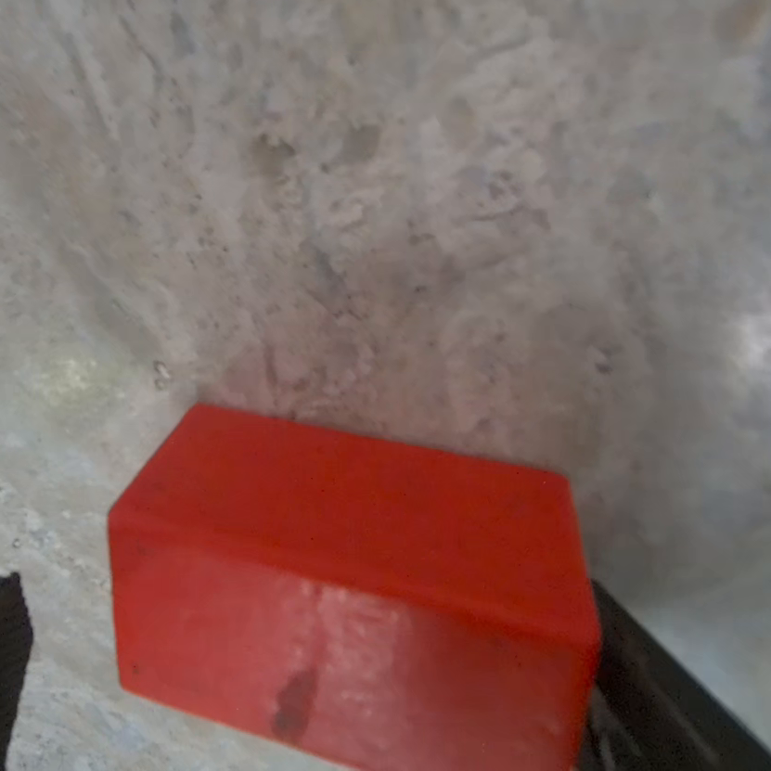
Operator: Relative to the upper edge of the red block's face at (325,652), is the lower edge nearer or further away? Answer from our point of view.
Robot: further away
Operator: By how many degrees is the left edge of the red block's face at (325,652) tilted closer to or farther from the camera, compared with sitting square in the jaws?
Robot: farther from the camera by 17°
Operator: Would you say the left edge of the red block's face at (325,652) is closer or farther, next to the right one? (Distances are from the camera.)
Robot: farther
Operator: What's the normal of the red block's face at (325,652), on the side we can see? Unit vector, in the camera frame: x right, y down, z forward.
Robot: x=-0.15, y=0.40, z=-0.90
